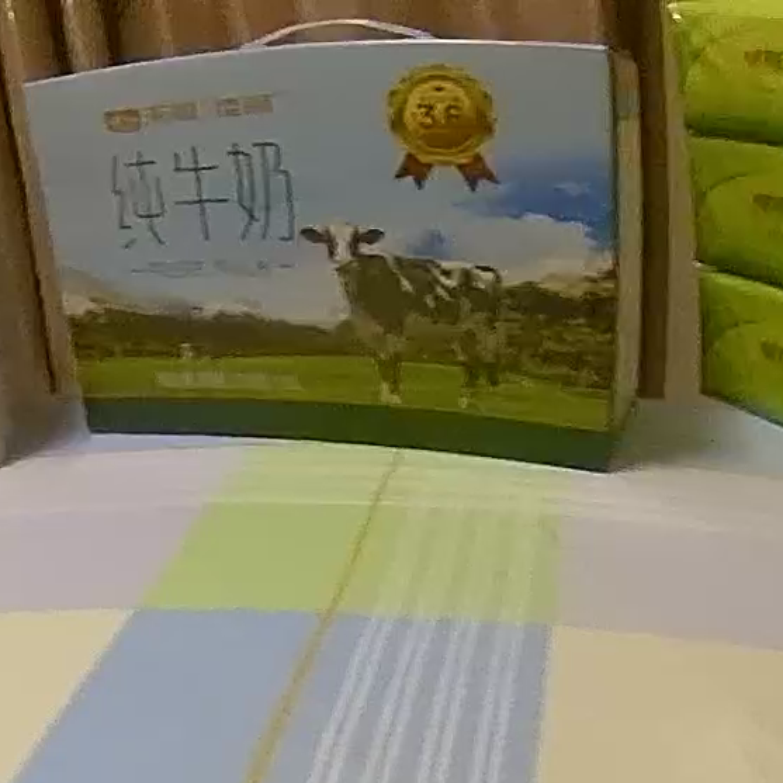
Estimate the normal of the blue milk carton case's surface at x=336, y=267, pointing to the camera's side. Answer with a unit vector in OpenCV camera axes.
[-0.28, 0.26, -0.92]

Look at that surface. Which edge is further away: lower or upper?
Lower

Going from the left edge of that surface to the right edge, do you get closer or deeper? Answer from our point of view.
Closer

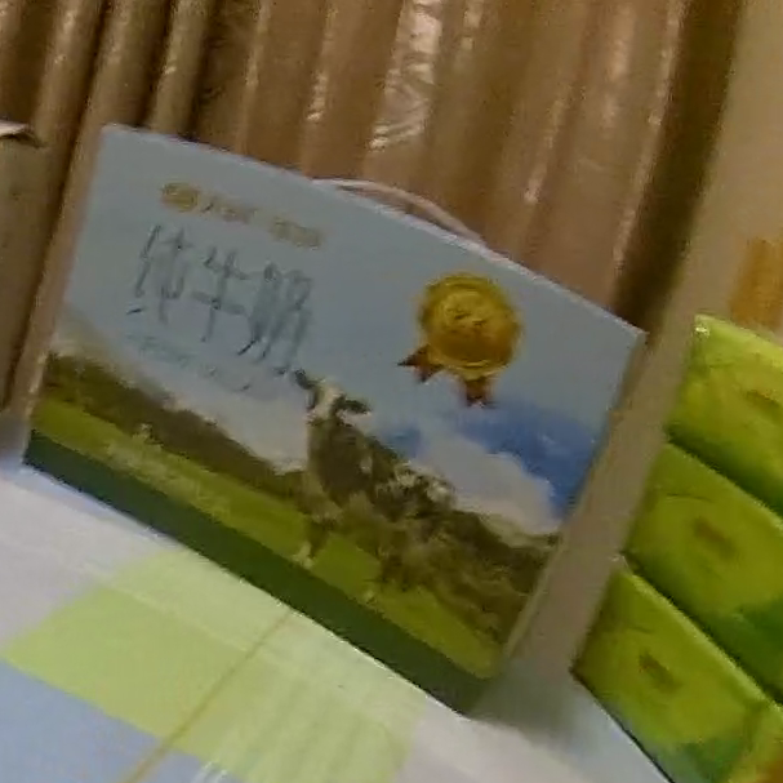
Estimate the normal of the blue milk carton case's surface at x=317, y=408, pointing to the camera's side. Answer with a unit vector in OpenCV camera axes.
[-0.25, -0.01, -0.97]

